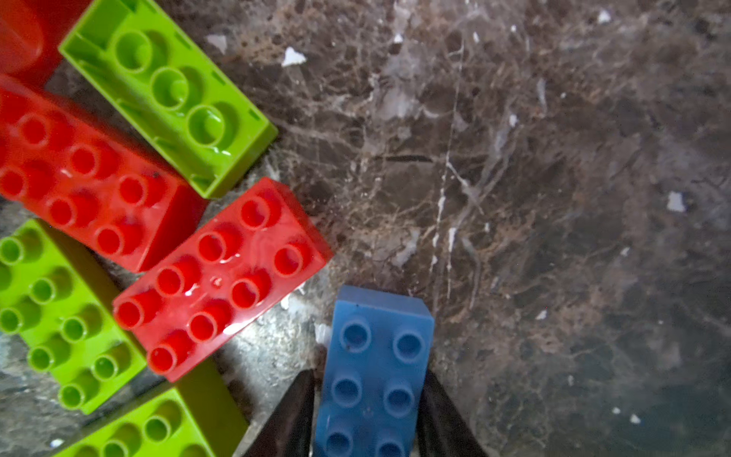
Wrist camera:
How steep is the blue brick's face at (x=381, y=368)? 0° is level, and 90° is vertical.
3 deg

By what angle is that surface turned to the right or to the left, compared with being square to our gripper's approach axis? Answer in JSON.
{"direction": "left", "degrees": 4}

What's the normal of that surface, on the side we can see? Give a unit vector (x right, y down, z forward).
[-0.04, 0.00, -1.00]

